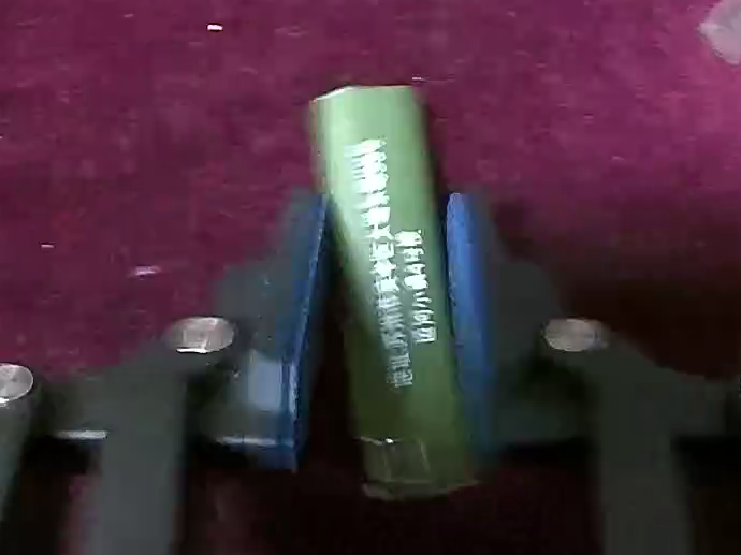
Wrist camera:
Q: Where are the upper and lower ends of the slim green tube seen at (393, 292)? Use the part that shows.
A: (366, 83) and (420, 498)
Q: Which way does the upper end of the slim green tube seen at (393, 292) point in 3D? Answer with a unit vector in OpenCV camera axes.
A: [-0.11, -0.98, 0.18]
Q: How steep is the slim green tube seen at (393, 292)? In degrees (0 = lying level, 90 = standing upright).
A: 1 degree
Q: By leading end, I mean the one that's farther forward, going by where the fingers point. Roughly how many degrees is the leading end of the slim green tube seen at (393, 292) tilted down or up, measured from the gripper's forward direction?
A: 44 degrees up
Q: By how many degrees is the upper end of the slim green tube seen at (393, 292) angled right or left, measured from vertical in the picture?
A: 7 degrees left
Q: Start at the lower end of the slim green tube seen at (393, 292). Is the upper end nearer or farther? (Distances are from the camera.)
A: Farther
